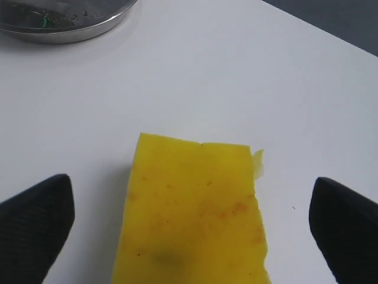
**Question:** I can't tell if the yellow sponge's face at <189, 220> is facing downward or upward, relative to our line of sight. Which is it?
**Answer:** Up.

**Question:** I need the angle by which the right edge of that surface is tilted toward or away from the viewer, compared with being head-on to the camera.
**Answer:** 8° away.

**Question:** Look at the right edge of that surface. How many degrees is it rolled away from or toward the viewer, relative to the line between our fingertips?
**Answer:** 6° away.

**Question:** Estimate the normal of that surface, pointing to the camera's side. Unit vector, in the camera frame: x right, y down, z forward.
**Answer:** x=0.13, y=-0.48, z=-0.87

